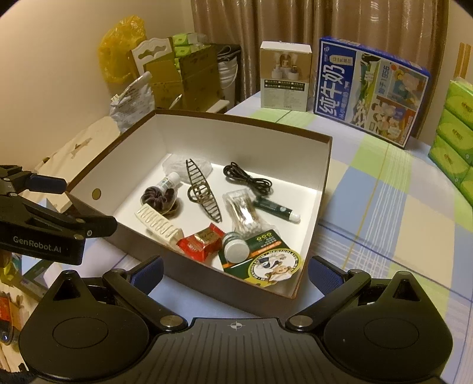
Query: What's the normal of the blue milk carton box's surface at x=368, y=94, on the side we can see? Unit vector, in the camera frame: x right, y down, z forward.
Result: [-0.56, 0.65, -0.51]
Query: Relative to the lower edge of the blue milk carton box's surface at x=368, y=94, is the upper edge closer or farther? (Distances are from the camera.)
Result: Closer.
